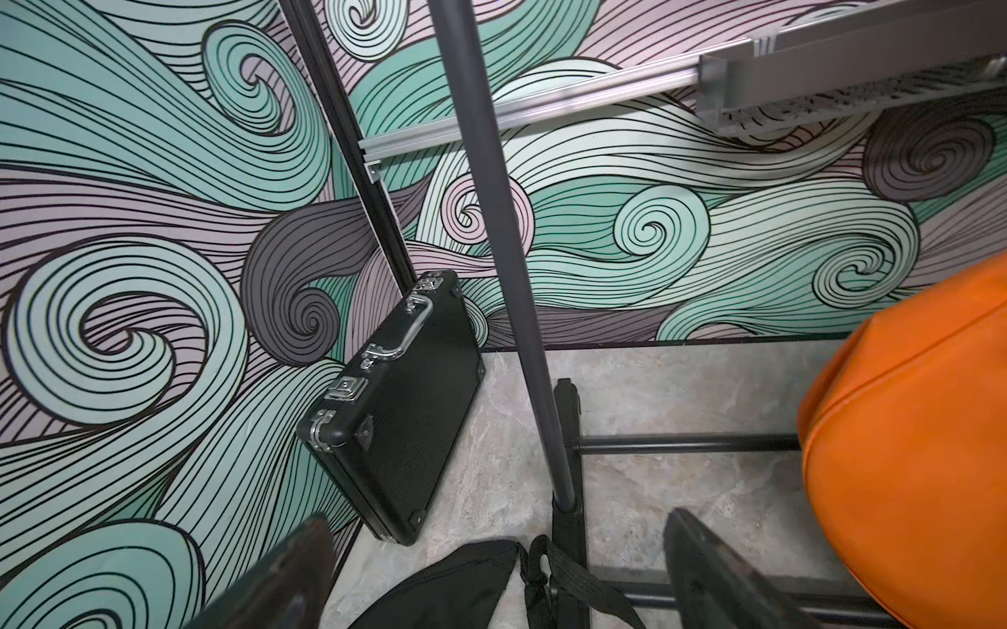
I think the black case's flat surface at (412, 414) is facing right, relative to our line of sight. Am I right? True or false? True.
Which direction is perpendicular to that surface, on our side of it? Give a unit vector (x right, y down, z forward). [0.94, 0.02, -0.33]
